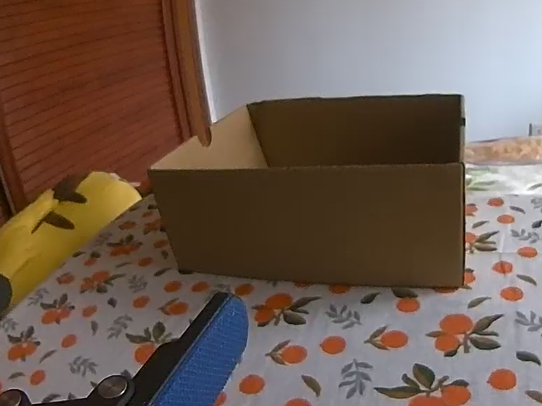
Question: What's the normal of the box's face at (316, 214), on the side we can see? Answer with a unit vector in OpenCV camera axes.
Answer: (-0.37, 0.50, -0.78)

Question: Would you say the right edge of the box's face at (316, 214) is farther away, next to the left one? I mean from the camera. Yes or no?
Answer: no

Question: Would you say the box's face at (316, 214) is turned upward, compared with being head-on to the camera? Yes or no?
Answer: no

